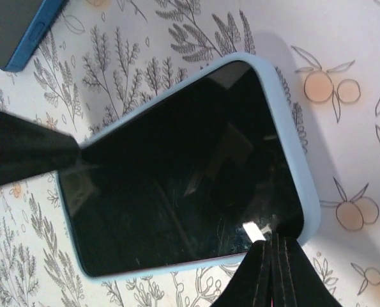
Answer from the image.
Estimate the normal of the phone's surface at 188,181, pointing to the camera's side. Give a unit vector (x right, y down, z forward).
x=-0.68, y=0.05, z=-0.73
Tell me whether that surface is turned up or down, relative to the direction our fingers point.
Up
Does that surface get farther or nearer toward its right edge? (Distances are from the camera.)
Nearer
